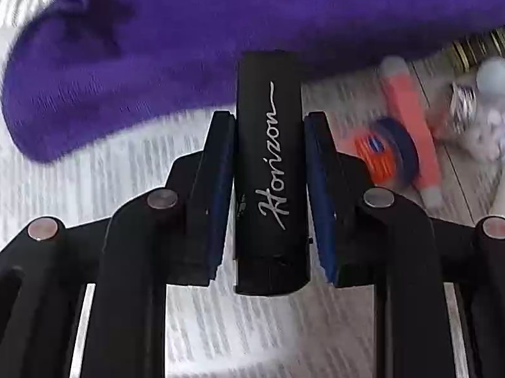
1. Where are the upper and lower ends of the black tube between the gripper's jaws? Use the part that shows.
column 265, row 51 and column 276, row 296
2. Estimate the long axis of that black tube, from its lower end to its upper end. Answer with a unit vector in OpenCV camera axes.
x=-0.02, y=-0.98, z=0.21
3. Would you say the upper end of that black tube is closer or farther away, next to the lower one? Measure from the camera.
farther away
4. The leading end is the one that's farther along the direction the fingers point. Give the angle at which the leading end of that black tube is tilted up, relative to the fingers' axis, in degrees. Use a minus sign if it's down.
38
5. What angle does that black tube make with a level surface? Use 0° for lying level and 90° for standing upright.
0°
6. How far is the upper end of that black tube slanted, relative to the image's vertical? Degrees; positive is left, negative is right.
3
